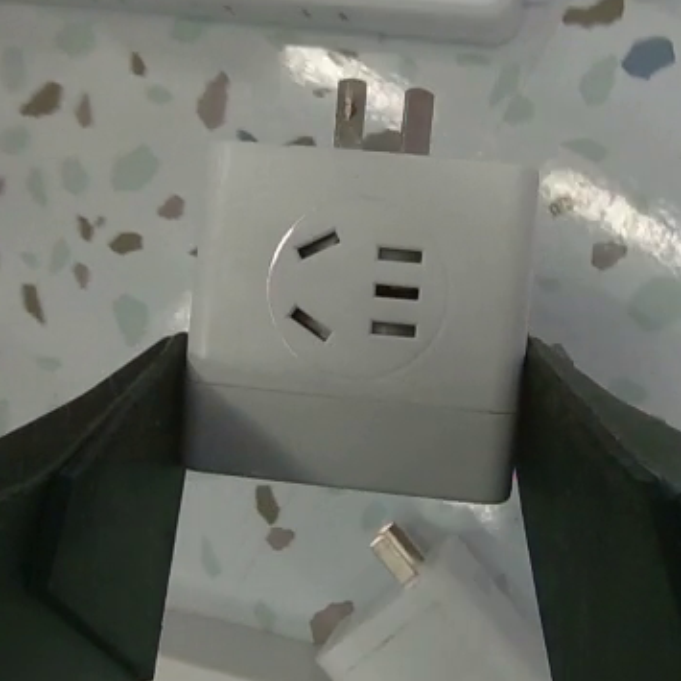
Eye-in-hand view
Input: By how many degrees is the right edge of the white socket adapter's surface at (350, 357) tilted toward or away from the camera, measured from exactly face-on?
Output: 4 degrees toward the camera
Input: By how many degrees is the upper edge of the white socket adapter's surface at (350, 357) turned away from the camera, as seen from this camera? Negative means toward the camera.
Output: -5
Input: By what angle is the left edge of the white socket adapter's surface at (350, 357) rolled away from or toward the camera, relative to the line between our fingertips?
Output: 4 degrees away from the camera
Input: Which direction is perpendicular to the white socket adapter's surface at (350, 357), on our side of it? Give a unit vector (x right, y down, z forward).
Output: [-0.09, 0.06, -0.99]
